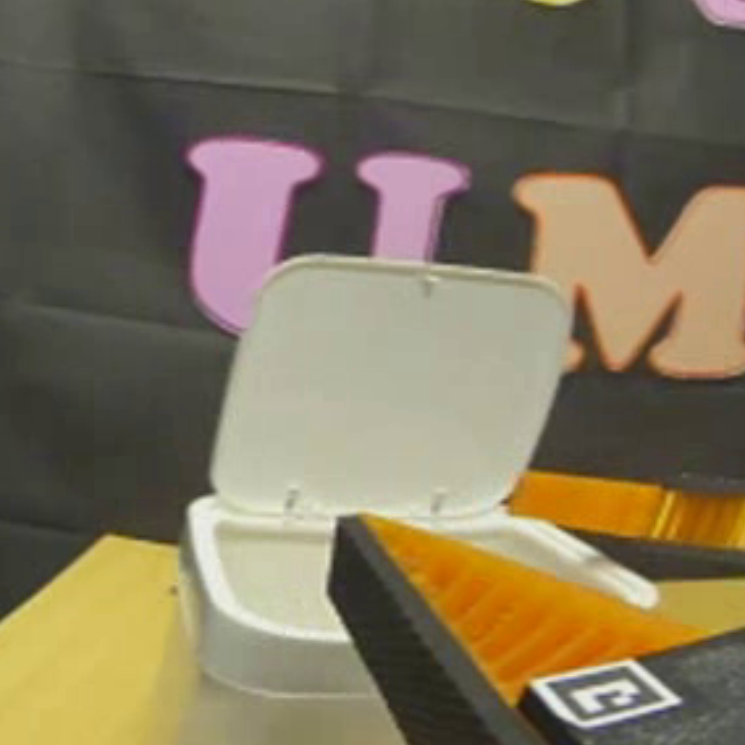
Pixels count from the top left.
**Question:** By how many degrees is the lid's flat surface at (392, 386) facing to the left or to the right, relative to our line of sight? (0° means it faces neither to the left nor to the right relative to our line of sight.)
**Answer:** Right by 21°.

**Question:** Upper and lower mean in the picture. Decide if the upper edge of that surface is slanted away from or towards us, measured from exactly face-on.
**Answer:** Towards.

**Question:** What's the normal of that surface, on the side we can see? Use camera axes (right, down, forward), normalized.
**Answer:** x=0.31, y=0.38, z=-0.87

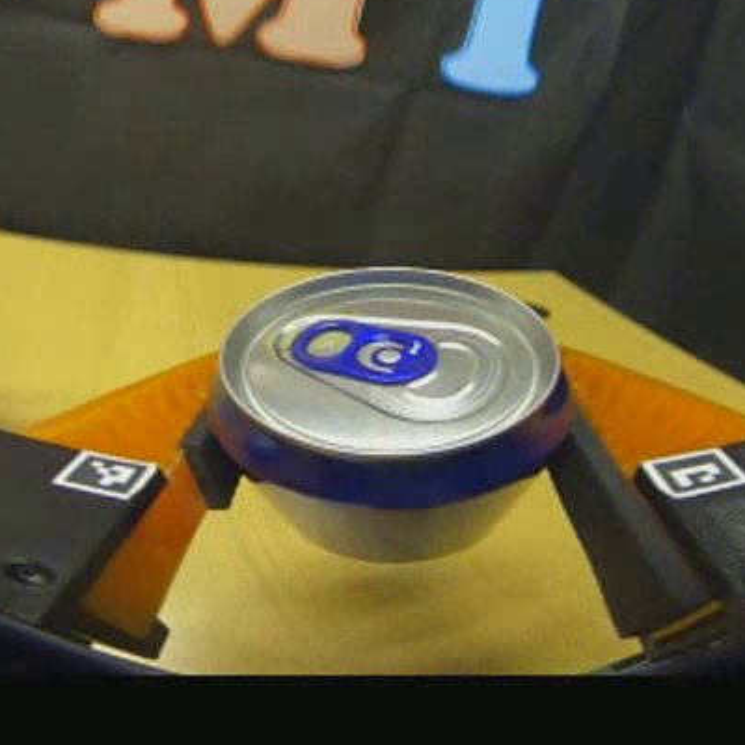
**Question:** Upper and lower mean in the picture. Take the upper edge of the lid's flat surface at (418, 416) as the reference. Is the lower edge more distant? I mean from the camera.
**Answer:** No.

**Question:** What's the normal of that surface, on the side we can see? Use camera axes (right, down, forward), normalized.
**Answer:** x=-0.03, y=-0.59, z=-0.81

